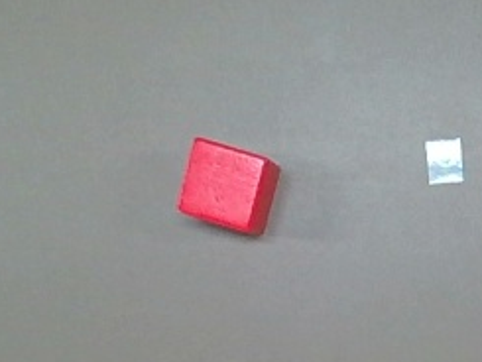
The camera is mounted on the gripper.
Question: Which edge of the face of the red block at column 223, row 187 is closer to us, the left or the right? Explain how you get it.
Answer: Normal (right, down, forward): (-0.21, -0.07, -0.97)
Result: the right edge

